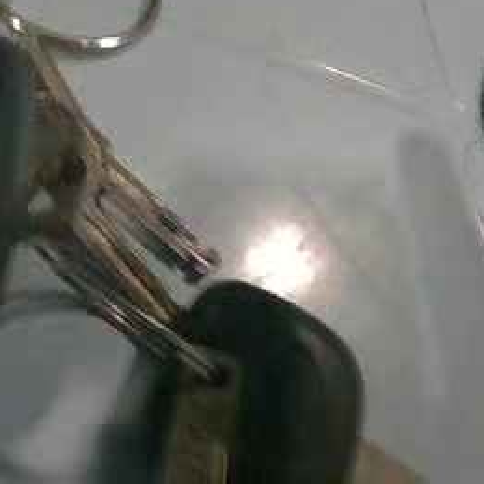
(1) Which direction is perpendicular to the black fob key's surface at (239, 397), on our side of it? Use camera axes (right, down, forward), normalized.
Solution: x=-0.06, y=-0.57, z=-0.82
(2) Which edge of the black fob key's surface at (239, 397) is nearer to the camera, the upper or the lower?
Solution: the lower edge
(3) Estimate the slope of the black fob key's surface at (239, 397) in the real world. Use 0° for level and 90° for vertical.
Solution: 29°
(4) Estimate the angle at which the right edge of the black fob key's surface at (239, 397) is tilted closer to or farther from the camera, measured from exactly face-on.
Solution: closer to the camera by 4°
